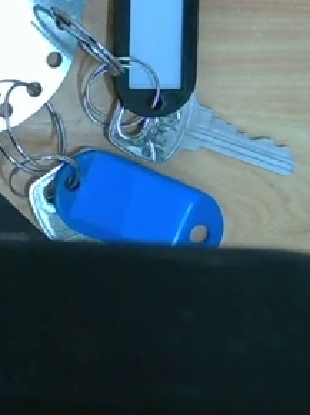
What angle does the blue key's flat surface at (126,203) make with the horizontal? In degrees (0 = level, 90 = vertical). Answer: 4°
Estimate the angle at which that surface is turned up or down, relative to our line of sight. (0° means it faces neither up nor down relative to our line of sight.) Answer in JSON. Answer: {"direction": "down", "degrees": 16}
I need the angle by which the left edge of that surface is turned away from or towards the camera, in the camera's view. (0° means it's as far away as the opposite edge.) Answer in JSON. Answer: {"direction": "towards", "degrees": 18}
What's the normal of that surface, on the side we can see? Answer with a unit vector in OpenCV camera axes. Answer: [0.33, 0.27, -0.91]
